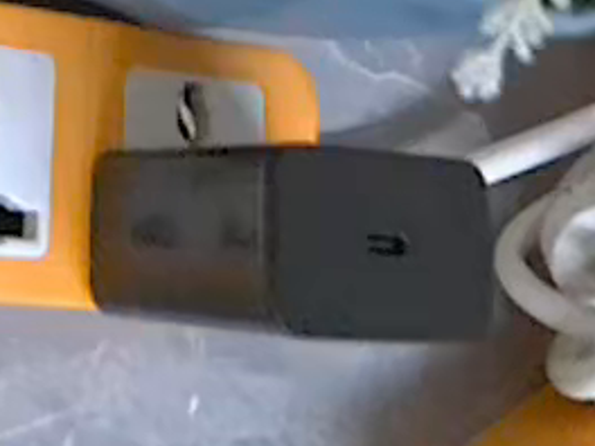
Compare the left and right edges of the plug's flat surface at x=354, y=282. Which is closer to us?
left
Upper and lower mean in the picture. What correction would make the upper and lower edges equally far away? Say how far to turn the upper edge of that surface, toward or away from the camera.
turn it 2 deg toward the camera
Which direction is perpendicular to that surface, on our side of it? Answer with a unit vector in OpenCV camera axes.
x=0.59, y=-0.05, z=-0.80
